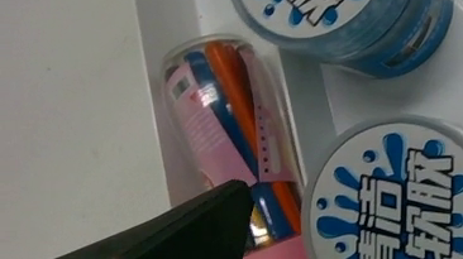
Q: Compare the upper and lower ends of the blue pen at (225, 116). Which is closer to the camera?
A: The lower end.
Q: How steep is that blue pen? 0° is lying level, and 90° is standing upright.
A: 6 degrees.
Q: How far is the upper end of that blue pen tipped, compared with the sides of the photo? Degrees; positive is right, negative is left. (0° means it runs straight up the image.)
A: -28
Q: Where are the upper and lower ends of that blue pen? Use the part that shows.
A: (191, 51) and (259, 177)
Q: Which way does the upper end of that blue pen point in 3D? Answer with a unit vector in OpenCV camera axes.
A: x=-0.43, y=-0.85, z=0.29
